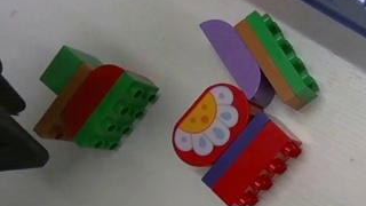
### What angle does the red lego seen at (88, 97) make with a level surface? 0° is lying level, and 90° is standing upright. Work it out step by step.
Ends: upper (112, 62); lower (62, 133)
Axis, lower to upper (right, down, forward): [0.57, -0.80, -0.18]
Up: [-0.49, -0.16, -0.86]
Result: 0°

